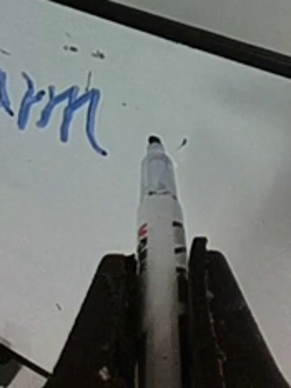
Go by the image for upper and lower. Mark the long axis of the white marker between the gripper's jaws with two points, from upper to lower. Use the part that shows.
x=157, y=137 and x=165, y=387
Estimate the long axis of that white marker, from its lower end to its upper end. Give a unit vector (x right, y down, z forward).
[0.01, -0.44, 0.90]
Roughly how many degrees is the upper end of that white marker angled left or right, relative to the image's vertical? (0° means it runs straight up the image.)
2 degrees left
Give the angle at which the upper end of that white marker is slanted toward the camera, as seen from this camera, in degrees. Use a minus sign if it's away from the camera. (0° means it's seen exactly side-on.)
-61
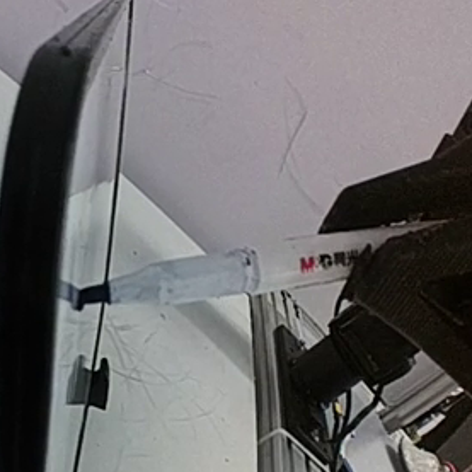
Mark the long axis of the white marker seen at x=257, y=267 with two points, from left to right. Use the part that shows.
x=75, y=303 and x=438, y=231
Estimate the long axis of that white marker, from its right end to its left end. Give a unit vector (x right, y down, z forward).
[-0.93, 0.18, -0.32]
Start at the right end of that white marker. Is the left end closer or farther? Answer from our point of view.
closer
